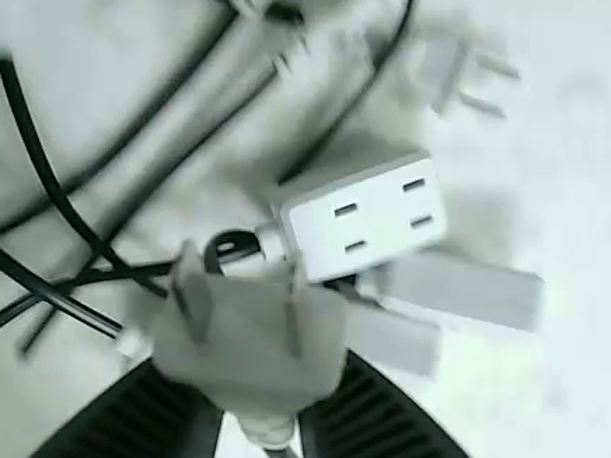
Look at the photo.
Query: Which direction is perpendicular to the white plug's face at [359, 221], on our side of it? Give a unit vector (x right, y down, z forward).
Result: x=0.12, y=0.31, z=-0.94
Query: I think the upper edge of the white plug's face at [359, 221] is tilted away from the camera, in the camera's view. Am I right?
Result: No
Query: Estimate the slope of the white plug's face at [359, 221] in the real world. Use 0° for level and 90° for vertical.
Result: 3 degrees
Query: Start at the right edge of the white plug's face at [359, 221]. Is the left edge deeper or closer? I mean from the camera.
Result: Closer
